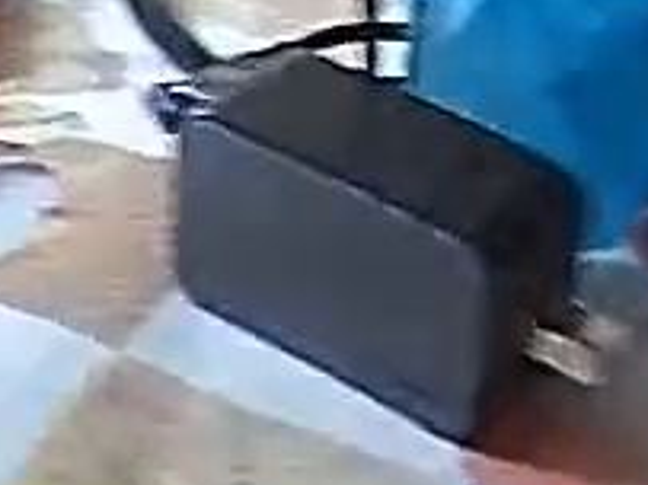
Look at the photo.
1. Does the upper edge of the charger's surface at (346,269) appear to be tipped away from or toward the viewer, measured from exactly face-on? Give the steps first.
Normal (right, down, forward): (-0.52, 0.38, -0.77)
Result: Toward.
